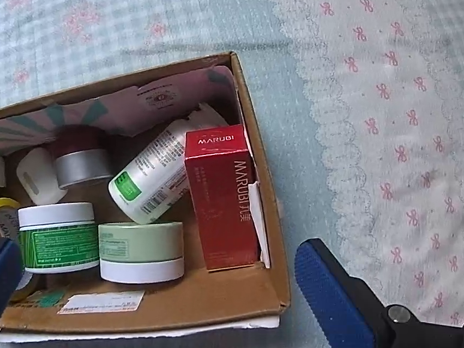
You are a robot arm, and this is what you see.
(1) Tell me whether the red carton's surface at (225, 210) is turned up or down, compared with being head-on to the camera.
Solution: down
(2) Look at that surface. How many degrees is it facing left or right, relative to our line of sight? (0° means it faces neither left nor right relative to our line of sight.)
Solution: left by 1°
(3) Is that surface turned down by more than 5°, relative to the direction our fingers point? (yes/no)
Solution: yes
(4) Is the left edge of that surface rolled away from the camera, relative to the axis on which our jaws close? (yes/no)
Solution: yes
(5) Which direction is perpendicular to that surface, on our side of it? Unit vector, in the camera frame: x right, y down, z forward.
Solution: x=0.01, y=0.53, z=-0.85
